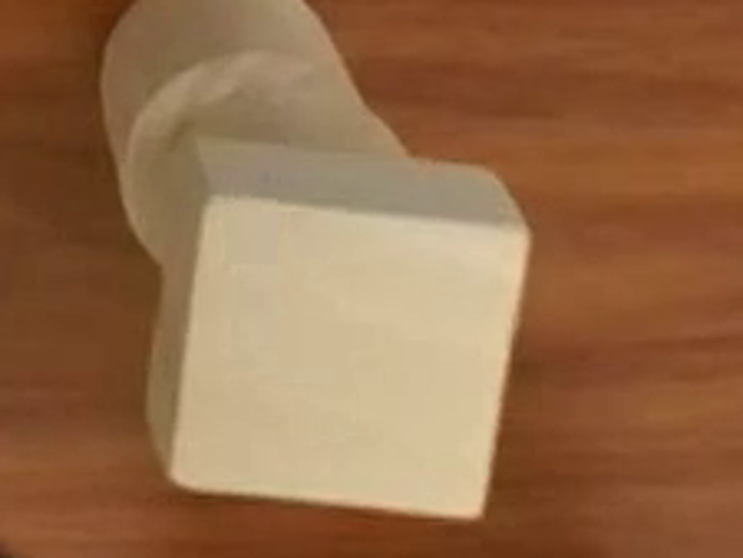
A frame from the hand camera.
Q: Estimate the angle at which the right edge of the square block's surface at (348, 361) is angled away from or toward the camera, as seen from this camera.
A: 7° away from the camera
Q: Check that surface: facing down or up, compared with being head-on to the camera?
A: down
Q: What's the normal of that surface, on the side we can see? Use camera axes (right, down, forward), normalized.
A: (0.12, 0.35, -0.93)
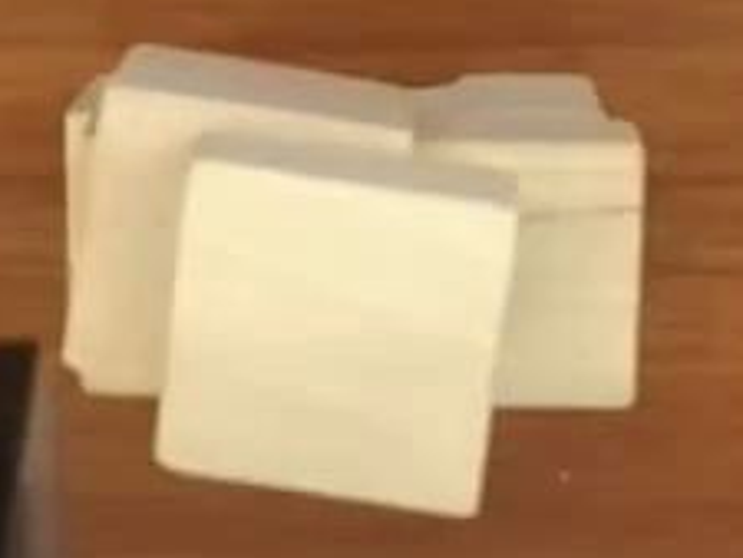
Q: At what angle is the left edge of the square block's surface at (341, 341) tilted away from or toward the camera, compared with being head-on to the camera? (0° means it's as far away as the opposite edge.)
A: 3° away from the camera
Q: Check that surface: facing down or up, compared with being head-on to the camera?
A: down
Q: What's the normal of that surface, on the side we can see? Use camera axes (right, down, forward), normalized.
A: (-0.04, 0.32, -0.95)
